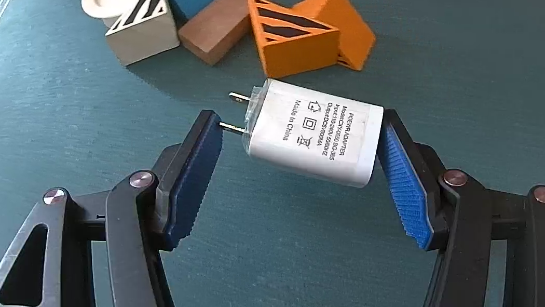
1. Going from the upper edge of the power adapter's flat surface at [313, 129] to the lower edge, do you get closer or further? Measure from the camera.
Closer
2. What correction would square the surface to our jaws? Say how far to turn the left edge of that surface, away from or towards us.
0 degrees
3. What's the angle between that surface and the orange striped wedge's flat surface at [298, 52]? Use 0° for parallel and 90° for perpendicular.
80 degrees
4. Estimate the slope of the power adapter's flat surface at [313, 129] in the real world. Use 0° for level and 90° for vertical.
8 degrees
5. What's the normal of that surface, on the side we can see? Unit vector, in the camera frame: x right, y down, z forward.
[-0.07, -0.21, -0.98]
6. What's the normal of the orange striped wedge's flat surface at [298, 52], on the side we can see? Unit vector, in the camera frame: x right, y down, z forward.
[0.23, 0.90, -0.38]
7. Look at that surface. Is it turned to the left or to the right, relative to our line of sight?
To the right
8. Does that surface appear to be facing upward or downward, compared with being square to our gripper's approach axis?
Downward
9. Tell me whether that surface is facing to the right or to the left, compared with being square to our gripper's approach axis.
To the right
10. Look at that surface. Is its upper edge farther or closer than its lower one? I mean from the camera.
Closer
